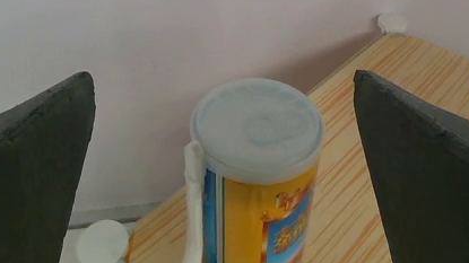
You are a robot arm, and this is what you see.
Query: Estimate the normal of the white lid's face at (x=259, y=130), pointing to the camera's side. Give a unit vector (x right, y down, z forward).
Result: (0.02, -0.67, -0.74)
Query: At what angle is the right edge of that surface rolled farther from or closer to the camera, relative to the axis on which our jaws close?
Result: Farther from the camera by 1 degree.
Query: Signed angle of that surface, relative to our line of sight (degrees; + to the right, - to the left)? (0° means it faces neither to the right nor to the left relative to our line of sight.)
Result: 4
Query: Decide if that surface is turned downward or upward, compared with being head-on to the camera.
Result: Upward.
